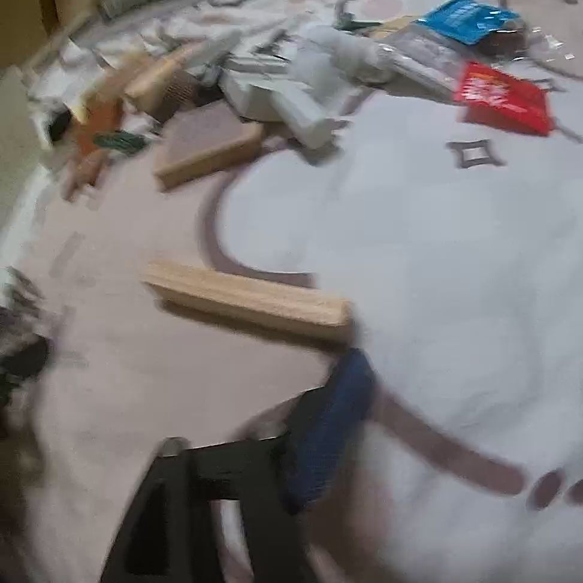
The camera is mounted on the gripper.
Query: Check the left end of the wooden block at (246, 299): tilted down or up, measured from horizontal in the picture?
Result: Up
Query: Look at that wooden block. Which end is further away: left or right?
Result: Left
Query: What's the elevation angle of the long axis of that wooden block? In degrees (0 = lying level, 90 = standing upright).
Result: 1 deg
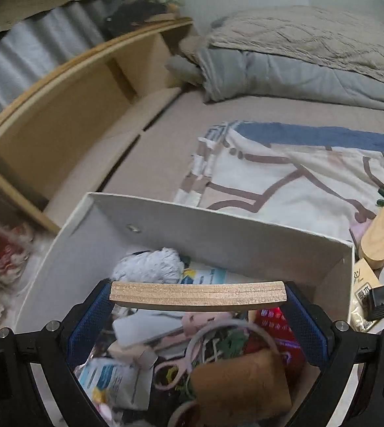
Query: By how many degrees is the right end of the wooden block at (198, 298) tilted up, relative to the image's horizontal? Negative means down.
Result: -1
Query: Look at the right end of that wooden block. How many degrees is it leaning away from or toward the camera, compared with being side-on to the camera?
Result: Toward by 1 deg
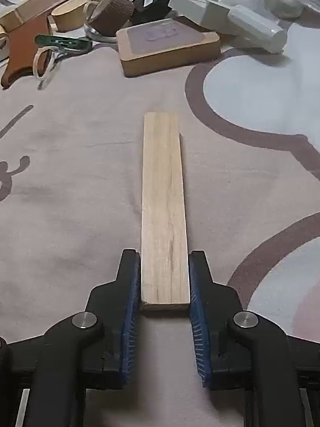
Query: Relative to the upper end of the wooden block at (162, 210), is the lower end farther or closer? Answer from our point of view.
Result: Closer
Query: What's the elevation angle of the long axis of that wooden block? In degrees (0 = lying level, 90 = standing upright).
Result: 0 deg
